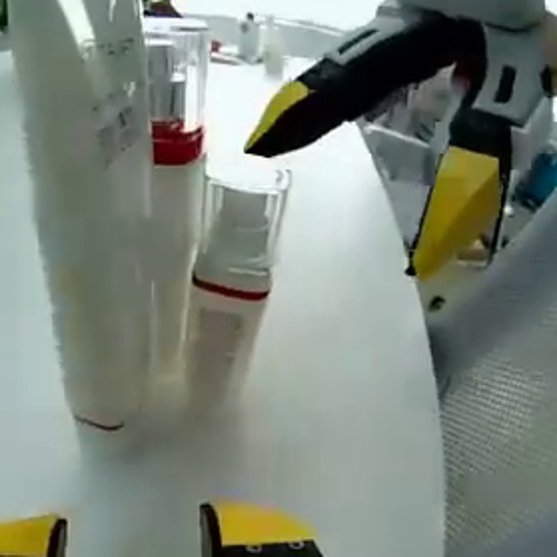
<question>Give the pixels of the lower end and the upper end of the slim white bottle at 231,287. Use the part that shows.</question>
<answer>206,413 and 249,161</answer>
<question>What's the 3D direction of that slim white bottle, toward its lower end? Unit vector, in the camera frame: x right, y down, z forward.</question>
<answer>(-0.21, 0.82, 0.54)</answer>
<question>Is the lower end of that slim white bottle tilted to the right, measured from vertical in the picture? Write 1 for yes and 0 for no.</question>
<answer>0</answer>
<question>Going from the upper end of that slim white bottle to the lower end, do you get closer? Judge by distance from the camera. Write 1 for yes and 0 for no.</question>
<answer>0</answer>
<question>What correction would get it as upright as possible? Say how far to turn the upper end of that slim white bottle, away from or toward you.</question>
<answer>turn it 2 degrees toward me</answer>
